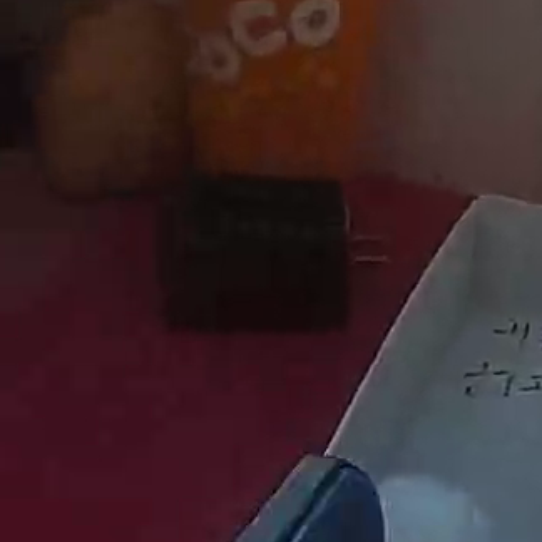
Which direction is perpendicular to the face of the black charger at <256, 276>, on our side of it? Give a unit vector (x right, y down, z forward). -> x=0.08, y=0.46, z=-0.88
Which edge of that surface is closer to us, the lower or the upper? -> The upper edge
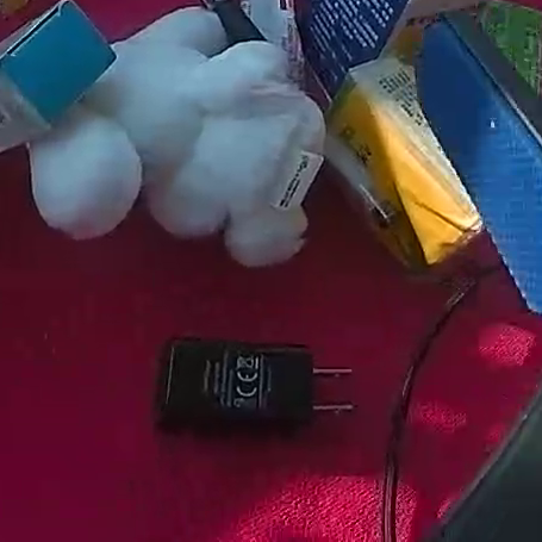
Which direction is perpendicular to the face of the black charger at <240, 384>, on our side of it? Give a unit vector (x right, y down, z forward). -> x=0.26, y=-0.40, z=-0.88
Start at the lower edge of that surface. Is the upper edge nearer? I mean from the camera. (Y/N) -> N
